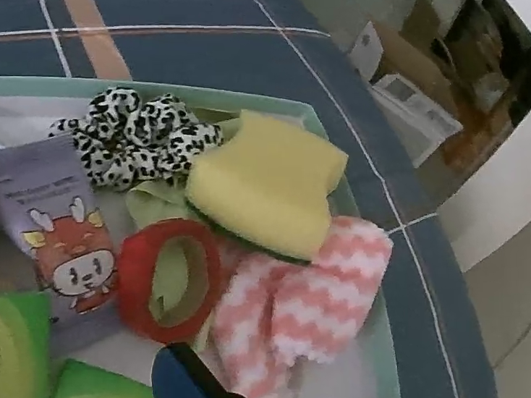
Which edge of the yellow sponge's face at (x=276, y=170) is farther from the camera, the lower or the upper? the upper edge
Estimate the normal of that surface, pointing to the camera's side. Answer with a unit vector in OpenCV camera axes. (0.33, -0.75, -0.58)
